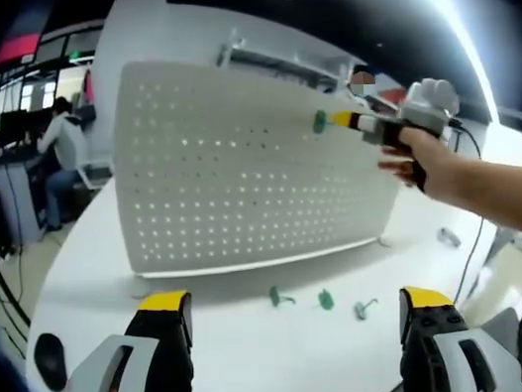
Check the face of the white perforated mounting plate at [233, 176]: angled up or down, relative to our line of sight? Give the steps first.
Normal (right, down, forward): x=0.37, y=0.38, z=-0.85
Result: down
